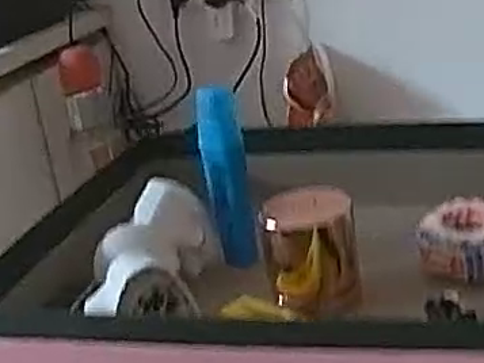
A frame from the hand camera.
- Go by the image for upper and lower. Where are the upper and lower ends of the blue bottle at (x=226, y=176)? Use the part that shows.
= (x=211, y=85) and (x=242, y=267)
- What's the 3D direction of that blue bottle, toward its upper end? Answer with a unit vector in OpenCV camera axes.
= x=-0.15, y=-0.92, z=-0.35
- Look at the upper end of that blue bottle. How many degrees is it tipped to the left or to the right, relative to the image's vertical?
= Left by 10°.
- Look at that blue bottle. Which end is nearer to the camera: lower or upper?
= Upper.
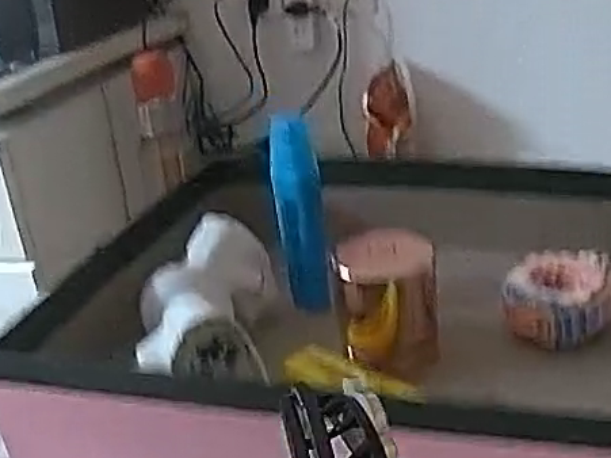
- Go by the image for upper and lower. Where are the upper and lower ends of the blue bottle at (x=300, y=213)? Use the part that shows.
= (x=285, y=114) and (x=315, y=313)
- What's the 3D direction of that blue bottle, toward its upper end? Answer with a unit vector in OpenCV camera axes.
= x=-0.14, y=-0.90, z=-0.40
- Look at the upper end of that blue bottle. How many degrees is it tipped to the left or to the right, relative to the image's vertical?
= Left by 9°.
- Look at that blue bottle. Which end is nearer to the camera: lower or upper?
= Upper.
